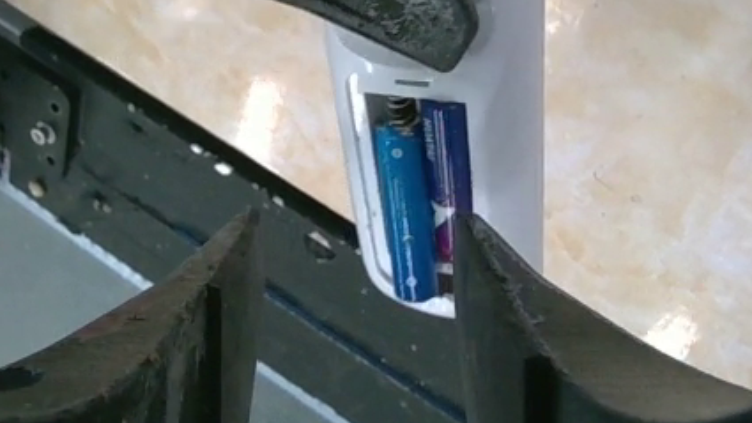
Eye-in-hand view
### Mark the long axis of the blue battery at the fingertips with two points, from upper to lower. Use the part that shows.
(x=397, y=123) and (x=417, y=300)

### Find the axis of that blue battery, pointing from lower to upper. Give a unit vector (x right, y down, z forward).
[-0.11, -0.82, -0.55]

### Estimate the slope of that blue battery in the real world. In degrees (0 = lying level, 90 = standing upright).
3 degrees

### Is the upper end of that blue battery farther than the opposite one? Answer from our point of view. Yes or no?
no

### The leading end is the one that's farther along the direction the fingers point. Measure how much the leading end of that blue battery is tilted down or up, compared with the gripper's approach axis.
67 degrees up

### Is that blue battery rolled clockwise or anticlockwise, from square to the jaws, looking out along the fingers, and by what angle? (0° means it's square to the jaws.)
7 degrees anticlockwise

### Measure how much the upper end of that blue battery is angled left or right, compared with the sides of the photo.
6 degrees left

